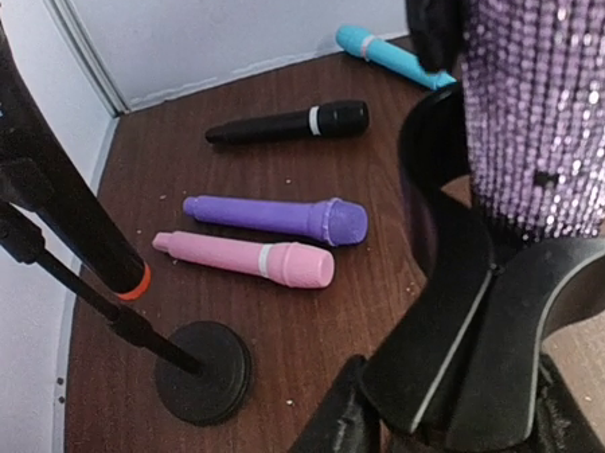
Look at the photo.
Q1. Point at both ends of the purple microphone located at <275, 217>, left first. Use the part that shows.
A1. <183, 206> and <367, 227>

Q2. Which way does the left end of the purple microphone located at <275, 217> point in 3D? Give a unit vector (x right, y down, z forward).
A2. x=-0.86, y=-0.09, z=0.51

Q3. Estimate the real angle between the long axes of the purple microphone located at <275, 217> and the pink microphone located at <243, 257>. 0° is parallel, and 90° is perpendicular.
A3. 1°

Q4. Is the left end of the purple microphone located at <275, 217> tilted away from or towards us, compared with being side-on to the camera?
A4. Away from us

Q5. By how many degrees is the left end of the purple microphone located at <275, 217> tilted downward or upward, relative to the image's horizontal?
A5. 6° upward

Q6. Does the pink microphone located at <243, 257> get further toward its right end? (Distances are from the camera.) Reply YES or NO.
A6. NO

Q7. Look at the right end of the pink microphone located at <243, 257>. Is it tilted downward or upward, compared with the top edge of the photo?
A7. Downward

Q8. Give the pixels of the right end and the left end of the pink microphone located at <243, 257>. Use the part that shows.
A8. <333, 272> and <154, 239>

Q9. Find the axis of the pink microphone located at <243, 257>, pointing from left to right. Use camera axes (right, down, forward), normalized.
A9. x=0.86, y=0.09, z=-0.49

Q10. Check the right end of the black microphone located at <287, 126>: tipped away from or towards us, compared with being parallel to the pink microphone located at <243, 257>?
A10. Away from us

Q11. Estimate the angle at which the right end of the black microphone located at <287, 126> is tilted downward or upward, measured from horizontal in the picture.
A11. 7° upward

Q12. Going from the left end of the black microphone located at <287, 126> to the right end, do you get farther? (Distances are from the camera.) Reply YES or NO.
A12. NO

